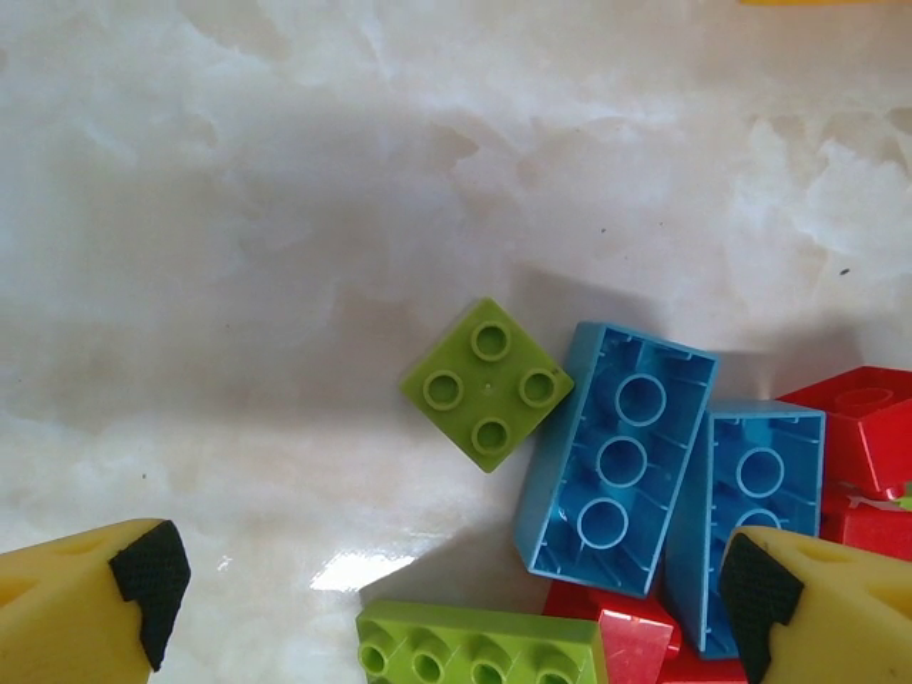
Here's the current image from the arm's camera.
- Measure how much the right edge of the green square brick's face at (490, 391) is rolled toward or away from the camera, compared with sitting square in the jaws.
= Away from the camera by 2 degrees
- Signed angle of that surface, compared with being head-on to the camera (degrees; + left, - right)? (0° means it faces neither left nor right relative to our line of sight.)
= -6
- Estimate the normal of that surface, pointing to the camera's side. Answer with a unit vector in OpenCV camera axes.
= x=0.05, y=0.01, z=-1.00
